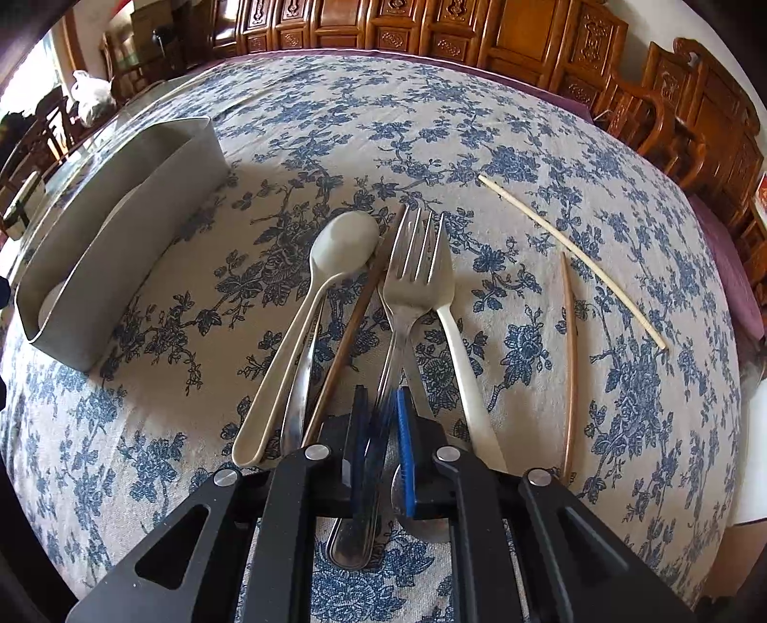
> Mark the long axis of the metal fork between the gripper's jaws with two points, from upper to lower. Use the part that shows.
column 421, row 210 and column 351, row 570
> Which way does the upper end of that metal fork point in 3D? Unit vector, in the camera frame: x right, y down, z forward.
[0.19, -0.89, 0.42]
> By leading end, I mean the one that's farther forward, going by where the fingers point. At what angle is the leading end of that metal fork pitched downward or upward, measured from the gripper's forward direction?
up by 52 degrees
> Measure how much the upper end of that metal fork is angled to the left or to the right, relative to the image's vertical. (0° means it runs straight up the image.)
right by 11 degrees
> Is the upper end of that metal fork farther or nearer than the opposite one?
farther
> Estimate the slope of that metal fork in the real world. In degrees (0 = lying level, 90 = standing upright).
2 degrees
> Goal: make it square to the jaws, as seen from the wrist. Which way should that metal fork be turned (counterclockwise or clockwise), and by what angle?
turn it CCW by 14 degrees
